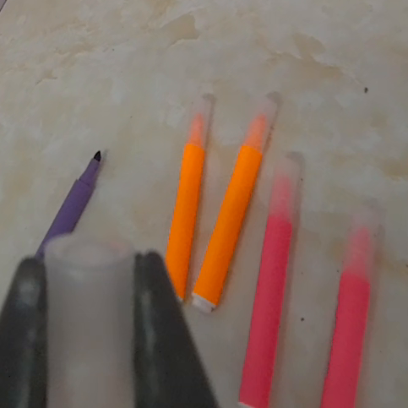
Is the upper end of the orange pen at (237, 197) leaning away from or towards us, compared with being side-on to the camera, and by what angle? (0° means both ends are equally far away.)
Away by 15°.
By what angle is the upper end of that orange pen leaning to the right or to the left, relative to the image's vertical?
Right by 18°.
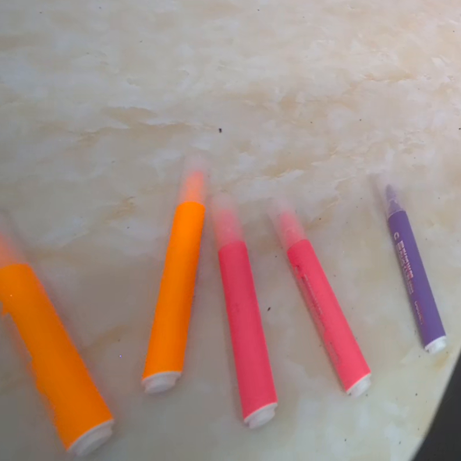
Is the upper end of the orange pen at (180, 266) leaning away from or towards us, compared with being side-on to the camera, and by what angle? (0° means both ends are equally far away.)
Away by 28°.
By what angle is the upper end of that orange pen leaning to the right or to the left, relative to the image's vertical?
Right by 10°.
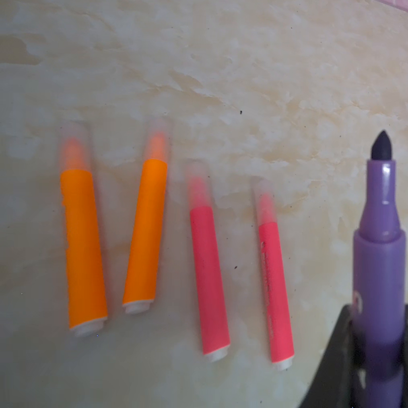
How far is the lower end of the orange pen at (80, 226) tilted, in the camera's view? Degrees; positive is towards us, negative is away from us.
25
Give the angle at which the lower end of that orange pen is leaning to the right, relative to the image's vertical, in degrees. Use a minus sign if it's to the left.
6
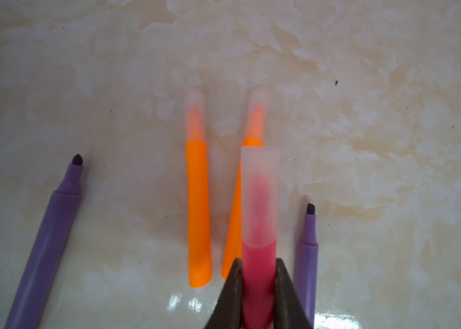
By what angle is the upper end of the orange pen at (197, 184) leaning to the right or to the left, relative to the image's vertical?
Left by 2°.
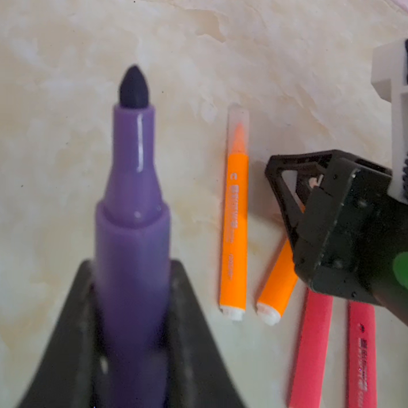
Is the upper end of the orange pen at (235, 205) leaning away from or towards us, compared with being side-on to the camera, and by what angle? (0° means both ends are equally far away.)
Away by 19°.
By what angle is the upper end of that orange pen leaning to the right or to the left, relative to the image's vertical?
Right by 1°.
